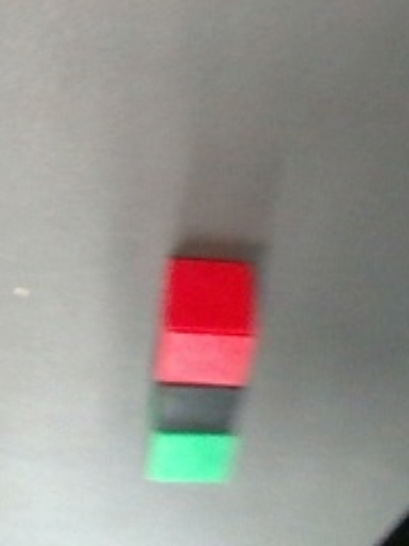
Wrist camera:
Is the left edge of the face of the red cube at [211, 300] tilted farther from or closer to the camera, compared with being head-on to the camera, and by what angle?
closer to the camera by 10 degrees
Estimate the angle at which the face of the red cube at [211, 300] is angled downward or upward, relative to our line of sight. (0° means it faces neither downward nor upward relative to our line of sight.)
upward by 30 degrees
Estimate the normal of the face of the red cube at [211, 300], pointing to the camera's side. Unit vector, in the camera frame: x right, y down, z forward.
[0.14, -0.52, -0.84]
